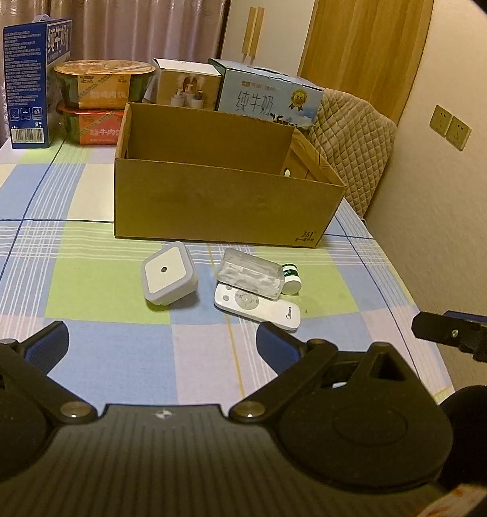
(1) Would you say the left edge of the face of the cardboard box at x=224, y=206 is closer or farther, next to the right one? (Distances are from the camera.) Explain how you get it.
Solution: Normal (right, down, forward): x=0.22, y=0.75, z=-0.62
Result: Closer.
